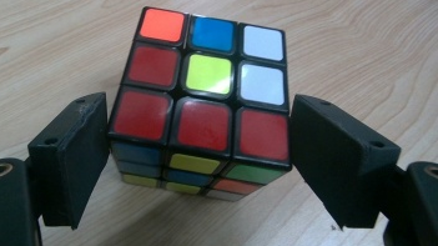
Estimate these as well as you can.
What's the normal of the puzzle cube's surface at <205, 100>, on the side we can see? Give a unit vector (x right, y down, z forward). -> [0.21, -0.36, -0.91]
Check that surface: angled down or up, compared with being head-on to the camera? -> up
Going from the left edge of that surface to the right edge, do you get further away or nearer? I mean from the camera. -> further away
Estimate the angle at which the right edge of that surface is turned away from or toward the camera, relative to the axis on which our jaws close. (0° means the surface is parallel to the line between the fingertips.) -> 3° away
